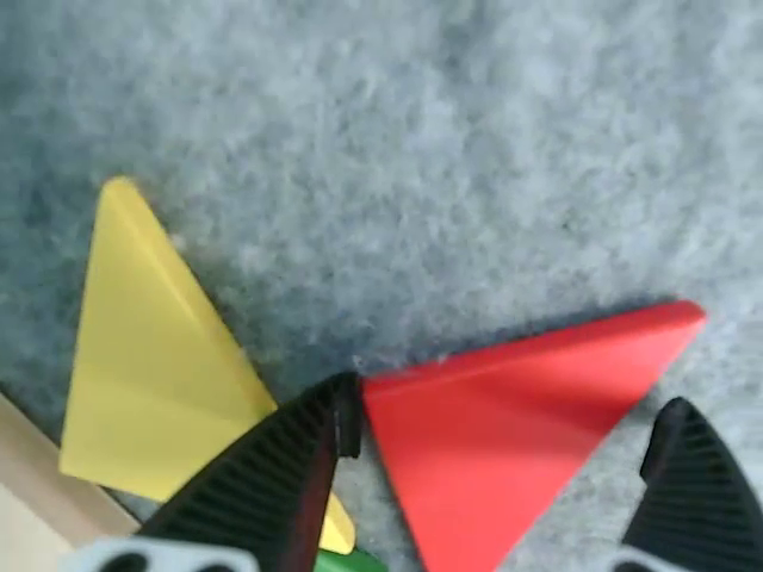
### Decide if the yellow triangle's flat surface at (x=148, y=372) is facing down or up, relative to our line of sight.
down

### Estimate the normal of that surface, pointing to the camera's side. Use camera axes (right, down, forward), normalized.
x=-0.05, y=0.40, z=-0.91

